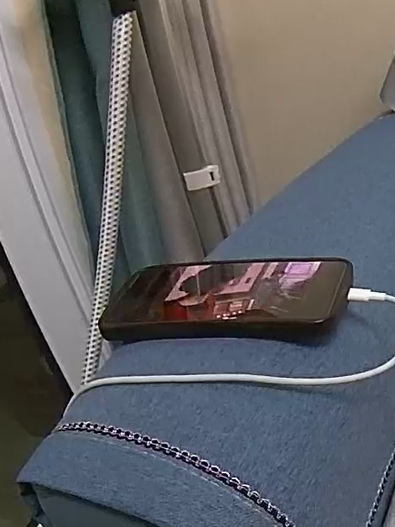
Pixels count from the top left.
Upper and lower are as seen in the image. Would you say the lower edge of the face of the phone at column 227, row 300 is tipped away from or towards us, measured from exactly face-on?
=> Towards
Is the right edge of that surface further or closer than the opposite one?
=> Closer
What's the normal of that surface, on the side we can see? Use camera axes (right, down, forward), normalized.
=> x=-0.22, y=-0.86, z=-0.47
